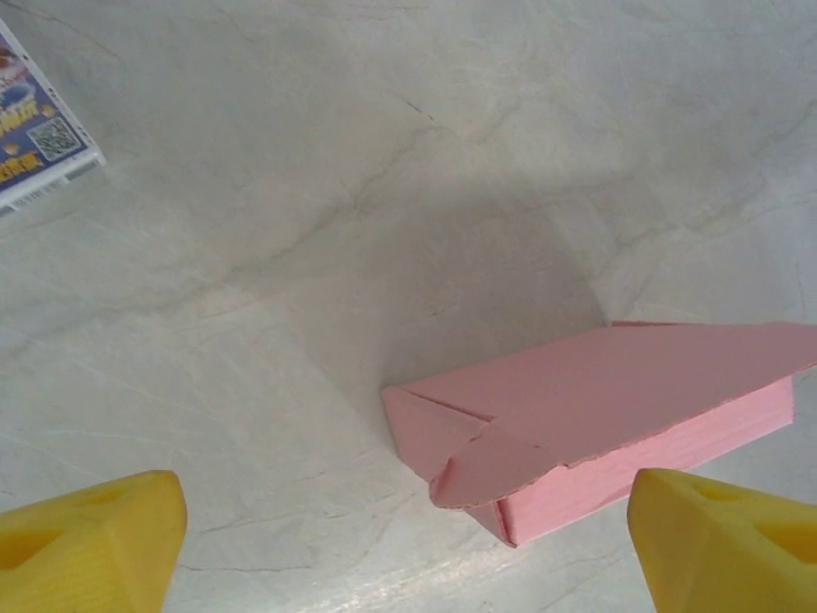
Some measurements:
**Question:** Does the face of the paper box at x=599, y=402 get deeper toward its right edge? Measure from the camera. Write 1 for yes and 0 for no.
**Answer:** 0

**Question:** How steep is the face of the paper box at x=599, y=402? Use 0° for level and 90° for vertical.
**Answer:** 85 deg

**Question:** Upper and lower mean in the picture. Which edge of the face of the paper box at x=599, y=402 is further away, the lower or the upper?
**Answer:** Upper

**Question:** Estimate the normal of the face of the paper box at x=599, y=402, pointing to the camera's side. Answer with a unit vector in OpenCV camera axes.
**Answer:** x=-0.20, y=-0.98, z=-0.08

